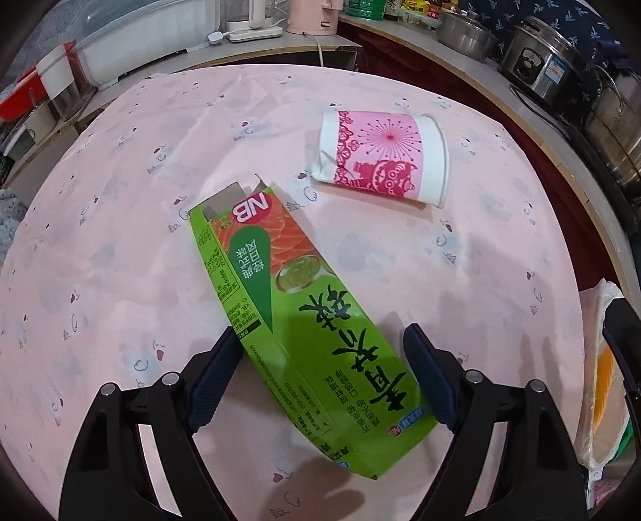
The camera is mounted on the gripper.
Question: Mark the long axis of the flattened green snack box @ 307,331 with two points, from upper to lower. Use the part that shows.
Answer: 223,190 and 402,461

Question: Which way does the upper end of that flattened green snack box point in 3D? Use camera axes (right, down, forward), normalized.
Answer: [-0.55, -0.77, 0.33]

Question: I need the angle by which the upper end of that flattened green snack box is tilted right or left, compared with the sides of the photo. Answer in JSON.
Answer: {"direction": "left", "degrees": 33}

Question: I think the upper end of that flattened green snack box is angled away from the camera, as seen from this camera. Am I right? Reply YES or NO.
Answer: YES

